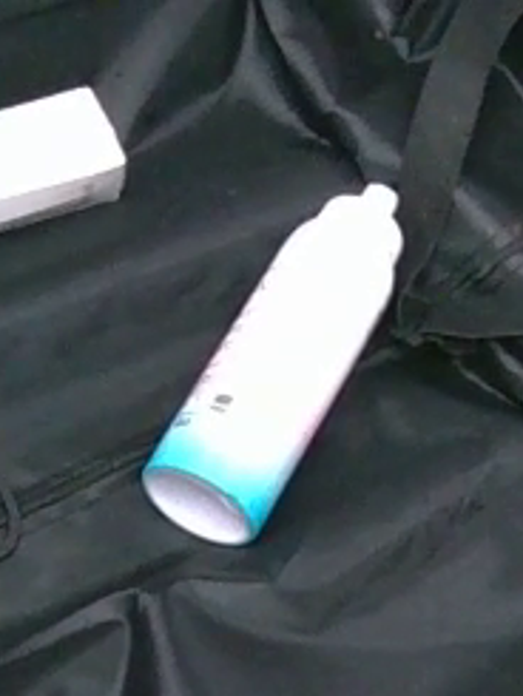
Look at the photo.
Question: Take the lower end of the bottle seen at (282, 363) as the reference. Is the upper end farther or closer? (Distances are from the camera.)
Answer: farther

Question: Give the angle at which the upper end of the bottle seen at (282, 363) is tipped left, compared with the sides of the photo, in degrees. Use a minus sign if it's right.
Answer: -31

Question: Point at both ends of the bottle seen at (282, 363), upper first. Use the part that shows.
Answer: (387, 186) and (184, 529)

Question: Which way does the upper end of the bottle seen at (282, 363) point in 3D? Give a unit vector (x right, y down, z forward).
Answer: [0.43, -0.68, 0.60]

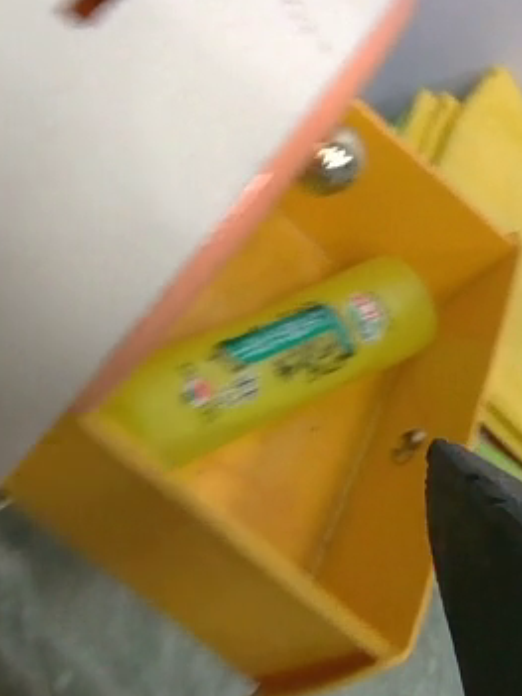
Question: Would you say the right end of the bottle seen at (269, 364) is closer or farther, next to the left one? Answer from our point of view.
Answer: farther

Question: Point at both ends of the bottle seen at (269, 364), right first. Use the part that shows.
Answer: (428, 290) and (114, 436)

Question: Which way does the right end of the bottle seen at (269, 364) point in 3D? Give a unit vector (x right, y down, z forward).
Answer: [0.70, -0.31, 0.65]

